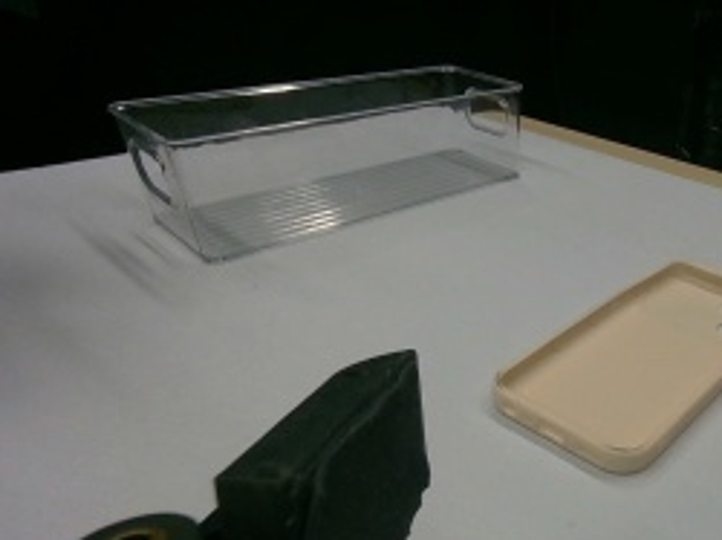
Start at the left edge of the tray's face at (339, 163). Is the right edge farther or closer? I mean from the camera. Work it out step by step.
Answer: Normal (right, down, forward): [0.52, 0.37, -0.77]
Result: Farther.
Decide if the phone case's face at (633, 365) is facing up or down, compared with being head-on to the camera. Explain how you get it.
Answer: Normal (right, down, forward): [-0.13, -0.89, -0.44]
Result: Up.
